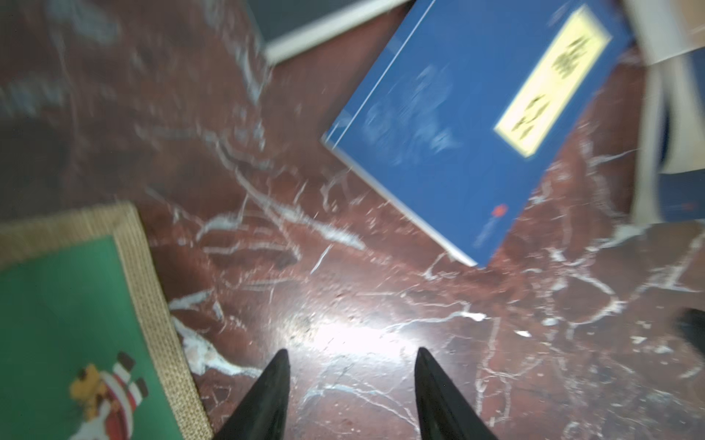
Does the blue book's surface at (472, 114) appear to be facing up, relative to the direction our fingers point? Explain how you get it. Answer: Normal (right, down, forward): (0.16, 0.09, -0.98)
Fingers: (0.00, -0.45, 0.89)
Result: yes
